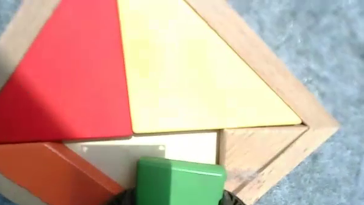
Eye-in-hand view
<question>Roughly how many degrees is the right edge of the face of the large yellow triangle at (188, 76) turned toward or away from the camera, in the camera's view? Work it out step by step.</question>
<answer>Normal (right, down, forward): [0.04, 0.18, -0.98]
Result: away by 4 degrees</answer>
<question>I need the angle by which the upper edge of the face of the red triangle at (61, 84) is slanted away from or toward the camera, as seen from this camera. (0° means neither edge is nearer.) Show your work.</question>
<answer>Normal (right, down, forward): [0.01, 0.17, -0.99]
Result: toward by 8 degrees</answer>
